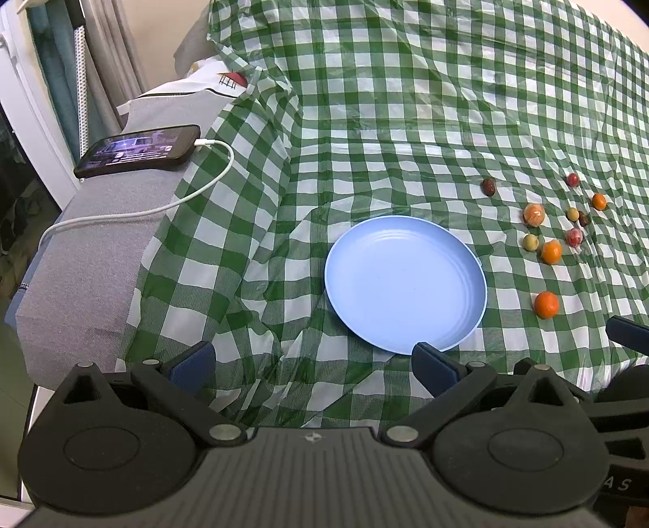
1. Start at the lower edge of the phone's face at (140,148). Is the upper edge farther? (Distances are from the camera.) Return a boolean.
true
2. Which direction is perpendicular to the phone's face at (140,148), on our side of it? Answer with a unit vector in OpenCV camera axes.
(0.10, -0.58, -0.81)
